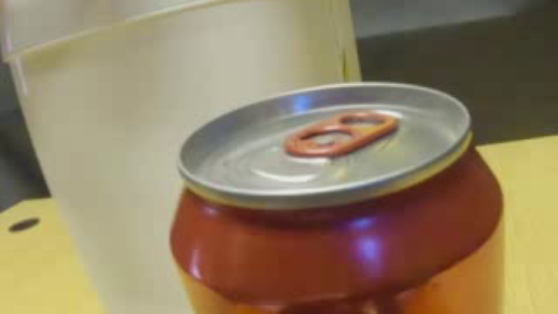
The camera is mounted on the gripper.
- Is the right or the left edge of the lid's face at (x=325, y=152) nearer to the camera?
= Right.
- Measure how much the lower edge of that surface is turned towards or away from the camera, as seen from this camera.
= 65 degrees towards.
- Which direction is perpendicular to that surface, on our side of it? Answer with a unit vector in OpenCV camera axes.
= (-0.19, -0.89, -0.42)
